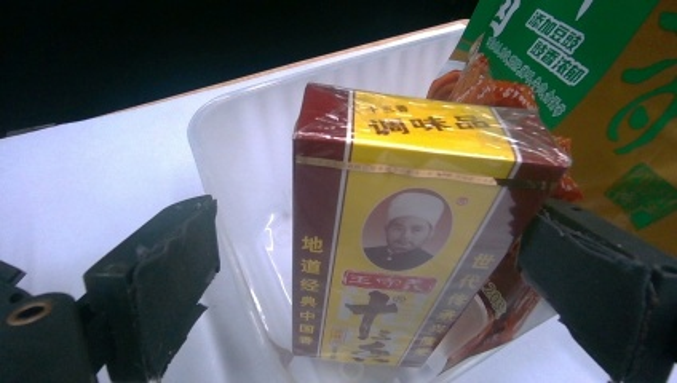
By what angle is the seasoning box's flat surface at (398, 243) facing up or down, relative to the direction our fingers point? 26 degrees down
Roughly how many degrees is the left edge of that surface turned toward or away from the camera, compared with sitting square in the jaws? 4 degrees away
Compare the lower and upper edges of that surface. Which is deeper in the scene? Lower
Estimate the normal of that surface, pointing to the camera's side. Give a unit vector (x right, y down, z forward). x=-0.06, y=0.69, z=-0.72
